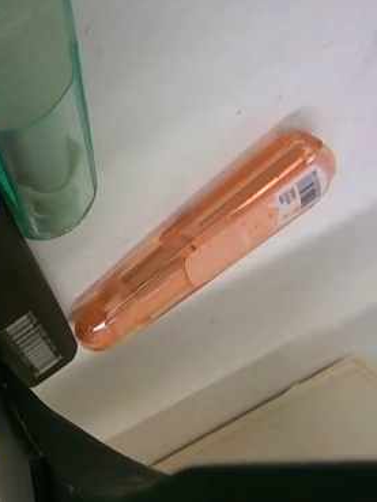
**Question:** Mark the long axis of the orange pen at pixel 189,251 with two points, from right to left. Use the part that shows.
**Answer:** 323,142 and 77,341

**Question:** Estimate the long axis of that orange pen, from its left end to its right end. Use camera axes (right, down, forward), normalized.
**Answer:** [0.75, -0.65, 0.08]

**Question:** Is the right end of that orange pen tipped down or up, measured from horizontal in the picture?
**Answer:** up

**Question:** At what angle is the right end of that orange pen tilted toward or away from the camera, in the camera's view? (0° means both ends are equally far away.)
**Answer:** away by 5 degrees

